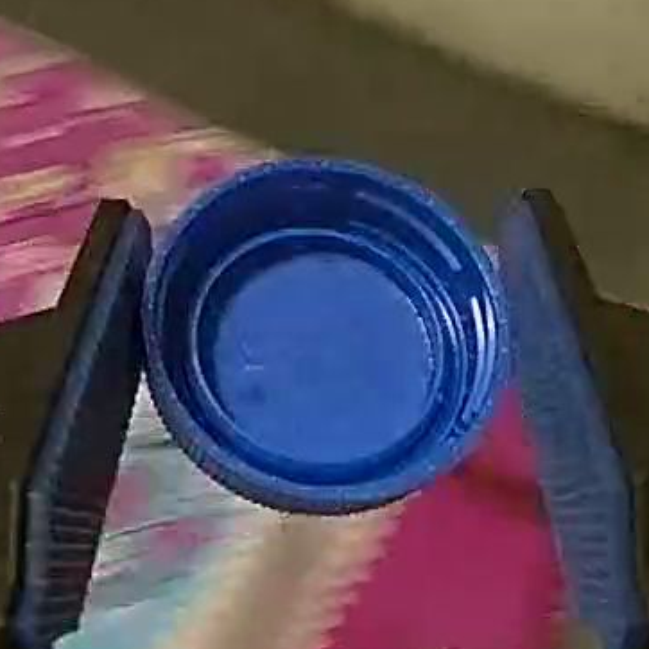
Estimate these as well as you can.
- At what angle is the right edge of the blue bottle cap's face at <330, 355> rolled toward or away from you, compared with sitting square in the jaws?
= 1° toward
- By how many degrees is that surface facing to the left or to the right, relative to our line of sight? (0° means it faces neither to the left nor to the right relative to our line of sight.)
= 0°
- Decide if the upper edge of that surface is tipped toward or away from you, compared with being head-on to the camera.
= away
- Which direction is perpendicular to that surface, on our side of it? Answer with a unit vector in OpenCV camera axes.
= (-0.01, -0.22, -0.98)
